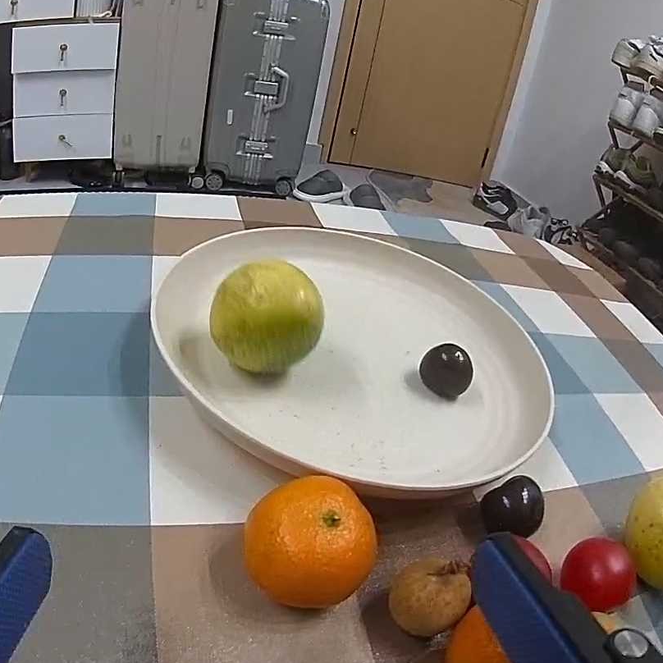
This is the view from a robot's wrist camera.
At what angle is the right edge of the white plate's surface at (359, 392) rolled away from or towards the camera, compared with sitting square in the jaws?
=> away from the camera by 7 degrees
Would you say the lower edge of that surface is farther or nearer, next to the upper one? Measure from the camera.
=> nearer
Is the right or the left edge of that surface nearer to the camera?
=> the left edge
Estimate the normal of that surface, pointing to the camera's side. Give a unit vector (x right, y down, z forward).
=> [0.23, -0.80, -0.56]
